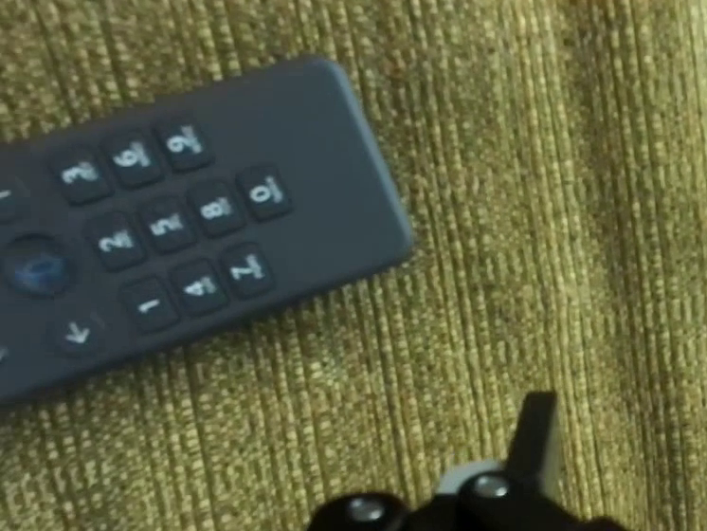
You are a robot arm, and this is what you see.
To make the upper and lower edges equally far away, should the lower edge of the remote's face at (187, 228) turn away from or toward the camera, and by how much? Turn it 1 deg toward the camera
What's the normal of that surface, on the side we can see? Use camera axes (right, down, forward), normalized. x=-0.06, y=0.05, z=-1.00
